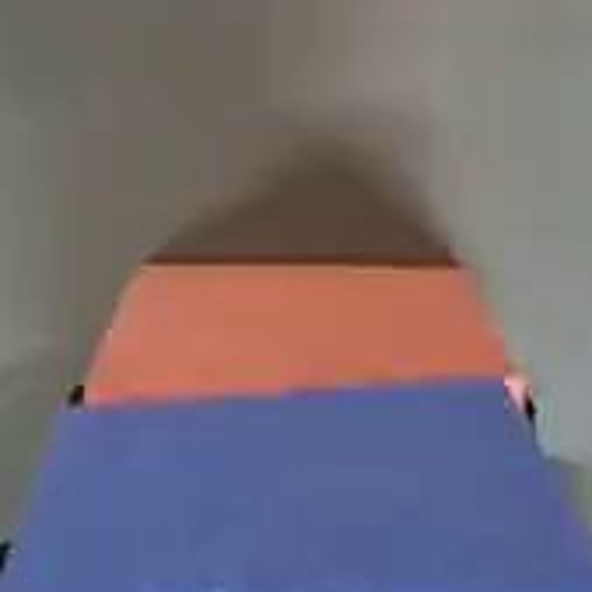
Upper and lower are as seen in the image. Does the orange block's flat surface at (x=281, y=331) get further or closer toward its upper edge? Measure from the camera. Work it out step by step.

Normal (right, down, forward): [-0.01, -0.97, -0.23]
Result: further

